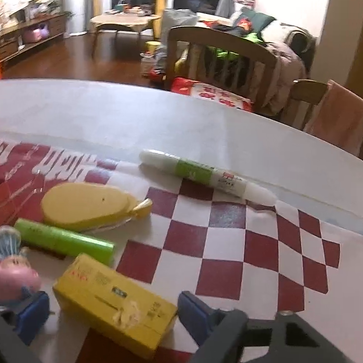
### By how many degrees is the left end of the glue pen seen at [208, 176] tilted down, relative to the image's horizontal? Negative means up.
-20

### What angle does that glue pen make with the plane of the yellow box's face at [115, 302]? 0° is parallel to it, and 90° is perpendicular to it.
4°

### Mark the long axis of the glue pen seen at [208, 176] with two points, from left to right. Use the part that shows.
[139, 153] and [276, 202]

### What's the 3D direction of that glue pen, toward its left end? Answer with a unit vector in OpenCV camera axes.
(-0.93, -0.31, 0.20)

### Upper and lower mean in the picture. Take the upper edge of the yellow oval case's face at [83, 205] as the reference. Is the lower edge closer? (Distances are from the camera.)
yep

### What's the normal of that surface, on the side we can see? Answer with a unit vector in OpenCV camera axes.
(0.18, -0.73, -0.66)

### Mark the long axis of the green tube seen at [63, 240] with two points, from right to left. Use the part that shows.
[113, 253] and [13, 228]

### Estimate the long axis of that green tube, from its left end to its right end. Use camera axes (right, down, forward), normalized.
(0.98, 0.21, 0.03)

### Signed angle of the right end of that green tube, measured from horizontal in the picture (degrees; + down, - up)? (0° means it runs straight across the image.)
14

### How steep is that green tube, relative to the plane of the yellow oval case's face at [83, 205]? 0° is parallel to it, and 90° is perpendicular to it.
0°

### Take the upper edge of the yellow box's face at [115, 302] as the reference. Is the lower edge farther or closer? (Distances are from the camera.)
closer

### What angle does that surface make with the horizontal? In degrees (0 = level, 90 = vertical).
3°

